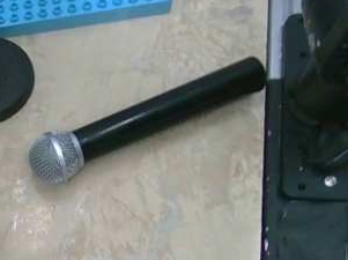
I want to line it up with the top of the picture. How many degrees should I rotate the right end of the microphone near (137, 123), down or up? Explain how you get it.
Ends: right (265, 69); left (31, 168)
Result: Turn it 23 degrees down.
